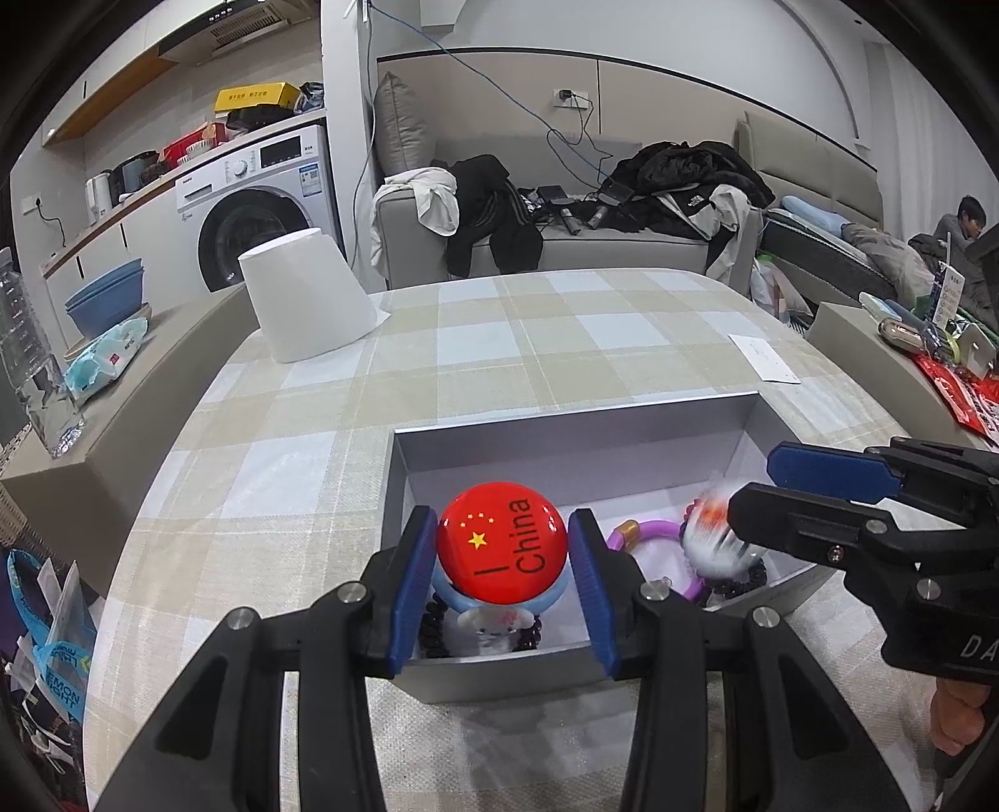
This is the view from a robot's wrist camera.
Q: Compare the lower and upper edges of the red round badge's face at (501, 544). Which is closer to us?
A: The lower edge.
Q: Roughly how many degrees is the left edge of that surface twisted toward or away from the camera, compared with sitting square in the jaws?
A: Away from the camera by 2 degrees.
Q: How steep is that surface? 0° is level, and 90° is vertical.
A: 13 degrees.
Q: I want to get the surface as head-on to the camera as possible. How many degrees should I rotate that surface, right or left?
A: Turn it right by 1 degree.
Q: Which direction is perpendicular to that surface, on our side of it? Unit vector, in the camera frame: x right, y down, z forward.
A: x=-0.02, y=-0.65, z=-0.76
